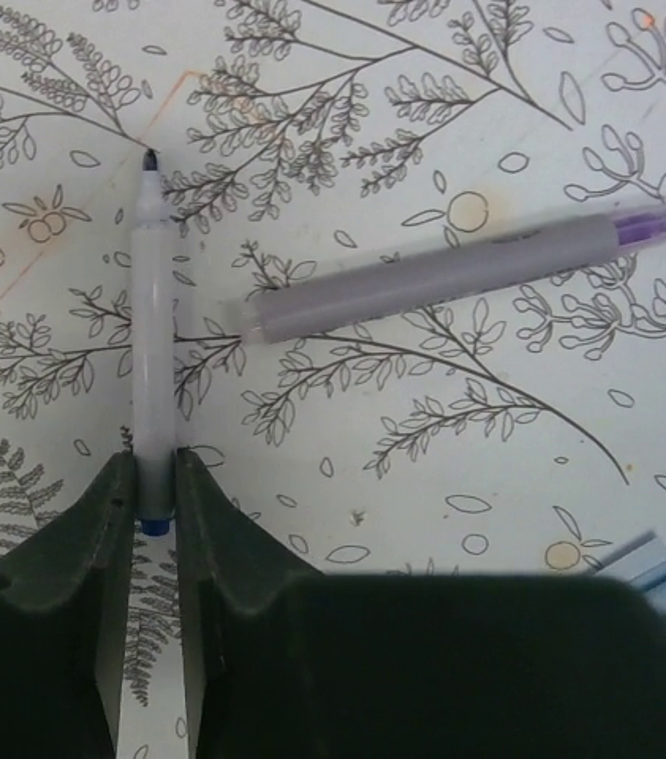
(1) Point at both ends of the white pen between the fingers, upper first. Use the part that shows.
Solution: x=153, y=149 and x=153, y=535
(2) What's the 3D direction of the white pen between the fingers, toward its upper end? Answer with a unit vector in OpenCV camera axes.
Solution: (0.04, -0.99, -0.12)
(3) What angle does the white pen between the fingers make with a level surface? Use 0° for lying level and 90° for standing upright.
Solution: 4°
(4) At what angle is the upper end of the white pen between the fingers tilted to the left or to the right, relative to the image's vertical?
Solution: 0°
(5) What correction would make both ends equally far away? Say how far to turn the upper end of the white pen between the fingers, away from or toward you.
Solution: turn it away from me by 5°
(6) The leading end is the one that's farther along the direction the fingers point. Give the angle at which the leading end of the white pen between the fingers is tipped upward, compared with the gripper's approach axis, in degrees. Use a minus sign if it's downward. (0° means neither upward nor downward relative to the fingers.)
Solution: 48
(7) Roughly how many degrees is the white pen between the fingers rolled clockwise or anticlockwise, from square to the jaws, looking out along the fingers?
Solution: 0°
